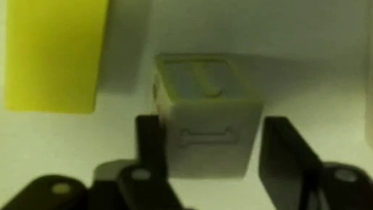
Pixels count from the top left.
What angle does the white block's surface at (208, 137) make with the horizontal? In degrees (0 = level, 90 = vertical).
1 degree

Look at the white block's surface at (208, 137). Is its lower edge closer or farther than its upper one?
farther

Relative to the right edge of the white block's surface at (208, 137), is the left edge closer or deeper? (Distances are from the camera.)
closer

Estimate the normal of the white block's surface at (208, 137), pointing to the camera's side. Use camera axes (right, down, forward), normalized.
x=0.18, y=0.57, z=-0.80

